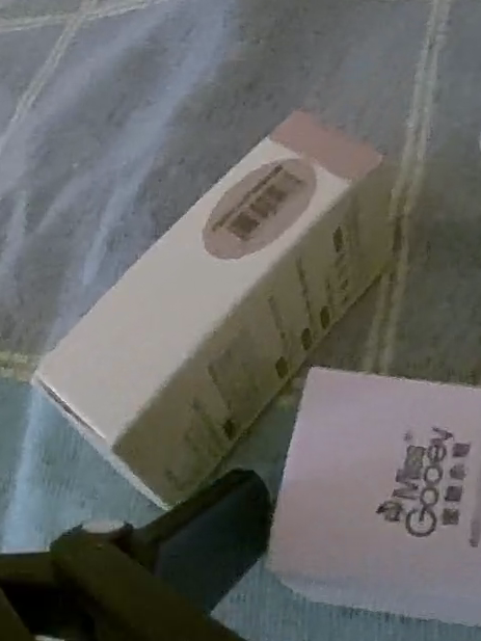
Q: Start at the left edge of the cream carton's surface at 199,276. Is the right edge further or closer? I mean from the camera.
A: closer
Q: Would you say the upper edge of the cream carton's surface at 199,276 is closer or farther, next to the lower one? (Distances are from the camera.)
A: farther
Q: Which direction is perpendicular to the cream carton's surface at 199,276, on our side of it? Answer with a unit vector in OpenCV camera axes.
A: (-0.24, -0.51, -0.82)
